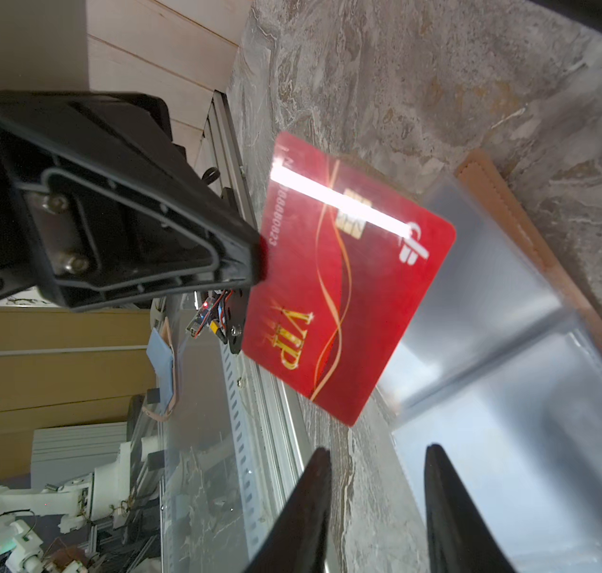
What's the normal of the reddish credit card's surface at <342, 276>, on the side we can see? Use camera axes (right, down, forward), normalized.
(-0.48, 0.39, -0.79)

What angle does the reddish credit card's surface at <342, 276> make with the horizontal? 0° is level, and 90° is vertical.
40 degrees

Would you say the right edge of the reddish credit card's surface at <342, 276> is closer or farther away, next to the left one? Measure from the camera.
closer

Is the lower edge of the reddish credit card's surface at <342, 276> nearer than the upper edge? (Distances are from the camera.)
no

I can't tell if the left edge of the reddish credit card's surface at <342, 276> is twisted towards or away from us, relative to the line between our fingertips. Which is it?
away

